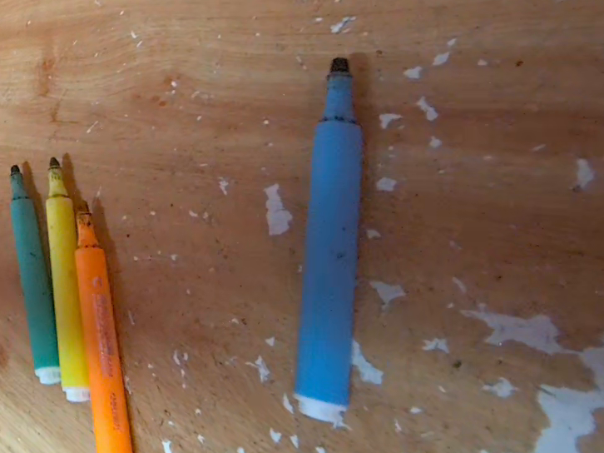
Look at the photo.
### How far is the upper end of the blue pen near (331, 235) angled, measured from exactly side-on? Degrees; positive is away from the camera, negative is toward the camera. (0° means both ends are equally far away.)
9

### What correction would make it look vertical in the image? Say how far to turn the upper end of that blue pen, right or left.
turn it 3 deg left

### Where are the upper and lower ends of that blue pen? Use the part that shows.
(342, 57) and (321, 420)

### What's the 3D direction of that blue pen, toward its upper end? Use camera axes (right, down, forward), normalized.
(0.09, -0.98, 0.15)

